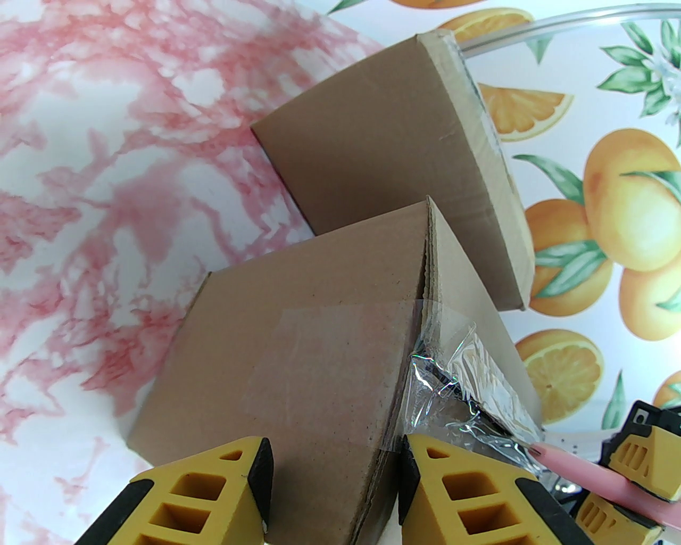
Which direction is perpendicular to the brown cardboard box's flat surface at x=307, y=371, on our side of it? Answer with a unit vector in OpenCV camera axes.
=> [-0.59, -0.59, -0.54]
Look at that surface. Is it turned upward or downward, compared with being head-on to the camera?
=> upward
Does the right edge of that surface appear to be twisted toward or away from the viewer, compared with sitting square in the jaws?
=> toward the viewer
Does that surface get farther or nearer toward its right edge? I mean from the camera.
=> nearer
